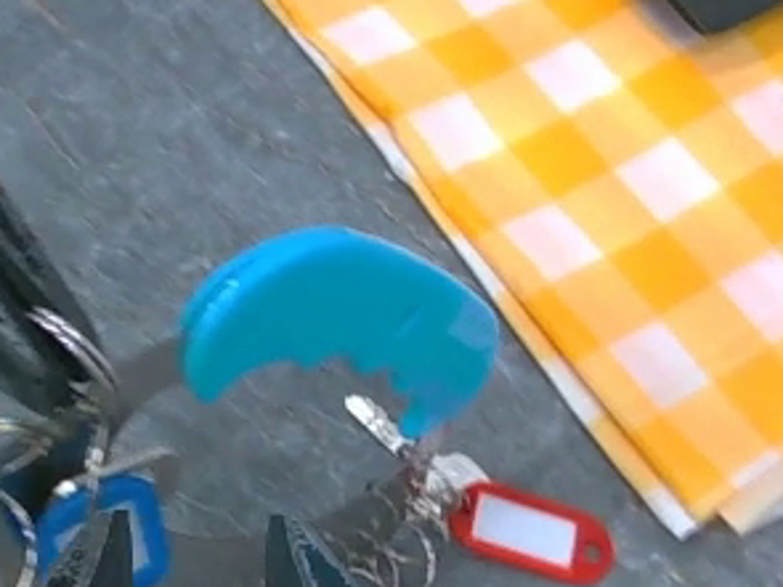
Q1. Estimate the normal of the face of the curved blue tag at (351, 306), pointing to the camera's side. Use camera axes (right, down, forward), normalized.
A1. [0.59, 0.46, -0.66]

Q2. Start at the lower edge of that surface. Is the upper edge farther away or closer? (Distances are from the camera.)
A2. closer

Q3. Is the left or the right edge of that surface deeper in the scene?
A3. the right edge

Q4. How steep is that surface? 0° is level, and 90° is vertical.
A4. 63 deg

